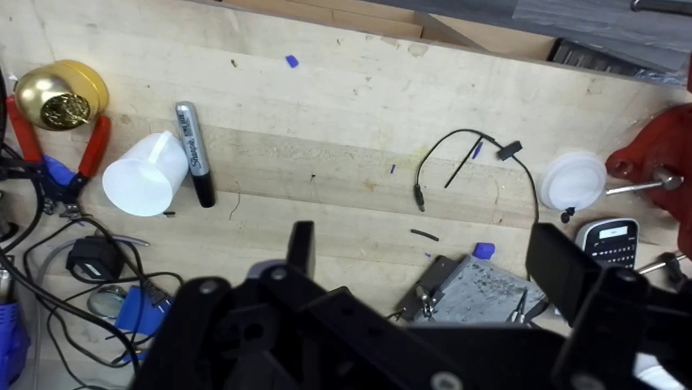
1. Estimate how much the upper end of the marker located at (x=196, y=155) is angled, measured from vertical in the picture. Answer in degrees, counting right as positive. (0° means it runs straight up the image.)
-14
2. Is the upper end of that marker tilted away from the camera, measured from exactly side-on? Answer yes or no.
No.
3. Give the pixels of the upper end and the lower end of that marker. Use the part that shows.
(x=182, y=101) and (x=209, y=207)
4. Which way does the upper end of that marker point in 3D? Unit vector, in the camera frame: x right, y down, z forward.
(-0.04, -0.86, -0.50)
